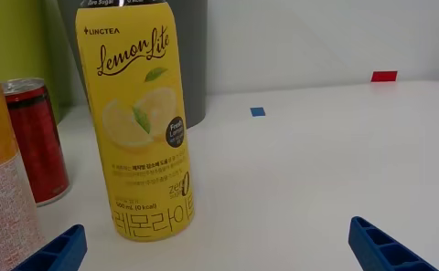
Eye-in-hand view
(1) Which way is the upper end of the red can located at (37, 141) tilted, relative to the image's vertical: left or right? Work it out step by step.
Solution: Ends: upper (19, 79); lower (55, 200)
Result: left
